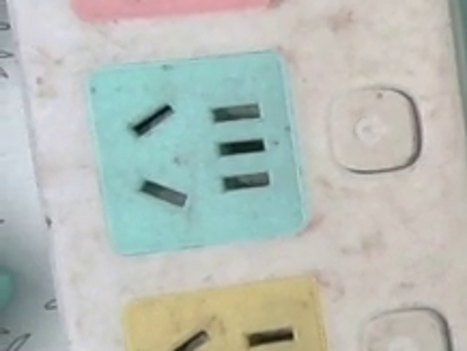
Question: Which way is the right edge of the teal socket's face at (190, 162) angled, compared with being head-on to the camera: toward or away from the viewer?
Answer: toward

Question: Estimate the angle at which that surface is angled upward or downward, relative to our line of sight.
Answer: 0 deg

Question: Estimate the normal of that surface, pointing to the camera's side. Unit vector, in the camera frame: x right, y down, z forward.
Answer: (-0.32, 0.01, -0.95)

